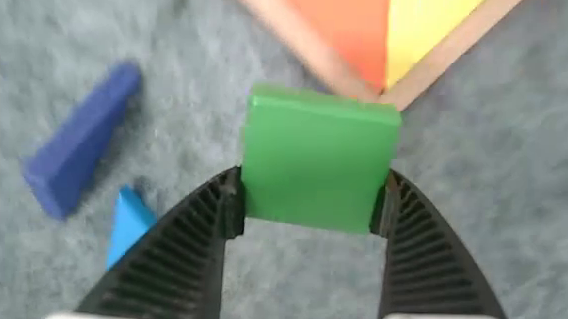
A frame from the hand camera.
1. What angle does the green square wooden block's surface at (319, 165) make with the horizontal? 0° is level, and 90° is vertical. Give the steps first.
Normal (right, down, forward): [-0.06, 0.47, -0.88]
Up: [0.03, 0.39, -0.92]
Result: 7 degrees
